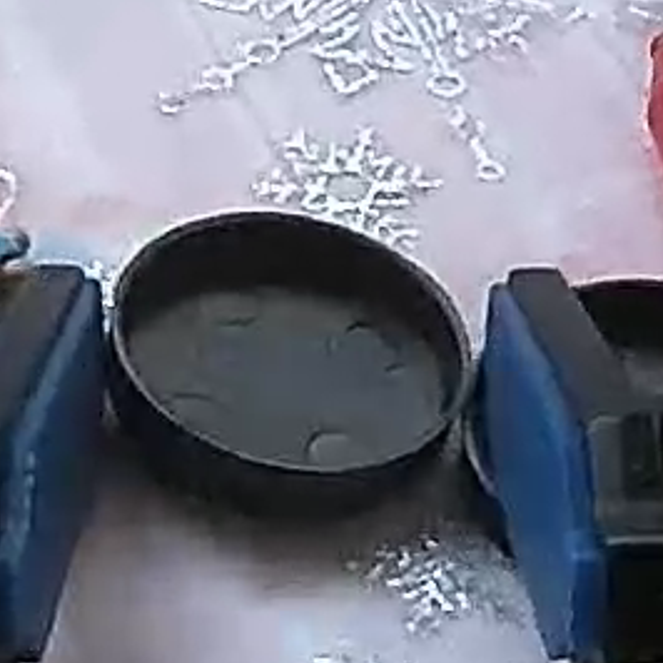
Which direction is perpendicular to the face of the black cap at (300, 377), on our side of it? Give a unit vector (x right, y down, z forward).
x=0.11, y=-0.63, z=-0.77
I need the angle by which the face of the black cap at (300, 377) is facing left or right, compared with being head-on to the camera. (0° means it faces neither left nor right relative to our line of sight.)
7° right.
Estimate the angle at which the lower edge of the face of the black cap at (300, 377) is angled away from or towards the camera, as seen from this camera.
38° towards the camera.
